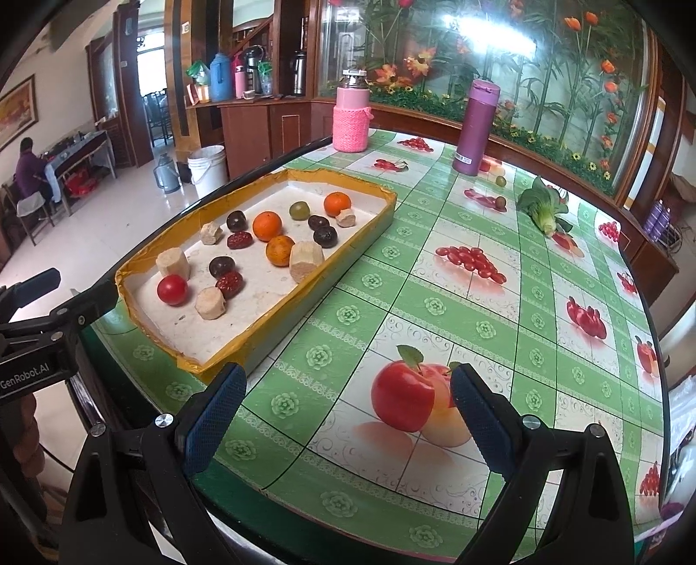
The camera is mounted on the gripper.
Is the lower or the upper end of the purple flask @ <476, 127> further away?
the lower end
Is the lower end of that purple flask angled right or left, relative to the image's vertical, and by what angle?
15° left
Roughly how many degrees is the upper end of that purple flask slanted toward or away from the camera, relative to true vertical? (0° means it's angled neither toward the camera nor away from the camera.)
0°
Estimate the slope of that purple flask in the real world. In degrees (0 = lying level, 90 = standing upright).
90°
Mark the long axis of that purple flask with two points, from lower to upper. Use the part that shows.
<462, 173> and <488, 81>
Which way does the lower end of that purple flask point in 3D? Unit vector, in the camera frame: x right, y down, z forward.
[-0.08, 0.67, 0.73]
